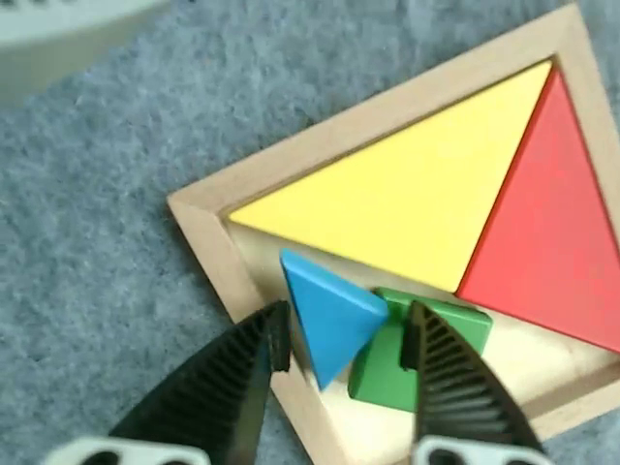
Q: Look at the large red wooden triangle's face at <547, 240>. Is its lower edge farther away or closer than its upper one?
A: Farther away.
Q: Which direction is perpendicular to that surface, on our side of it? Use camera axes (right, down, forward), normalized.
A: x=0.04, y=0.18, z=-0.98
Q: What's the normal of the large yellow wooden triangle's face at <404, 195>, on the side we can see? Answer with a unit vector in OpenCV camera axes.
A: x=0.02, y=0.17, z=-0.98
